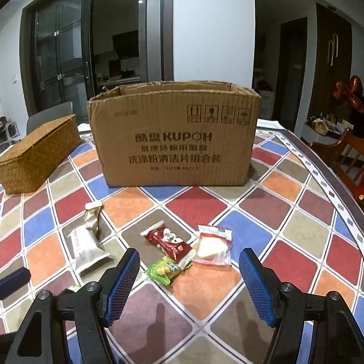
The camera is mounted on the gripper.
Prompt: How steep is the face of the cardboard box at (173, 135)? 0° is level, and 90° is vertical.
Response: 88°

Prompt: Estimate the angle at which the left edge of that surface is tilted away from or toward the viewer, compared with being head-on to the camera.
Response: 4° away from the viewer

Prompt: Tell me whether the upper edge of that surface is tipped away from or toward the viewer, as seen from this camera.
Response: toward the viewer

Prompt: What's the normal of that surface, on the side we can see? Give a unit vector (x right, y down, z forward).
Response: (-0.02, 0.62, -0.78)

